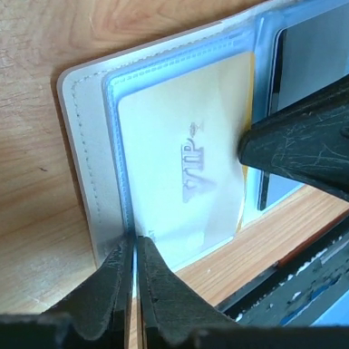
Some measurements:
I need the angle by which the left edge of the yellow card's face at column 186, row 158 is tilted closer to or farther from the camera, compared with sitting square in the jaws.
33 deg closer

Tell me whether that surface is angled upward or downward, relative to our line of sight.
down

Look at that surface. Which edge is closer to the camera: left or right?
left

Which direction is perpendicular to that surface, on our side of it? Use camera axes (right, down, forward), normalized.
(0.61, 0.41, -0.68)

